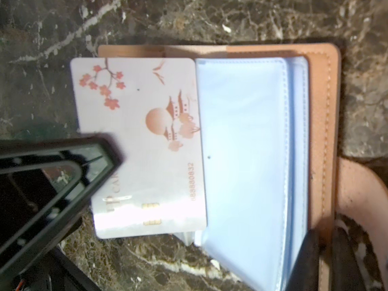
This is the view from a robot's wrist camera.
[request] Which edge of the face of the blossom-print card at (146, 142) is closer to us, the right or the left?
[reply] right
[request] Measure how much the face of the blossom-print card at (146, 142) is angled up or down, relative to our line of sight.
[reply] 16° down
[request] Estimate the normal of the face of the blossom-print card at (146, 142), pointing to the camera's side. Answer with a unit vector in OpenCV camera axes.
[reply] (-0.45, 0.24, -0.86)
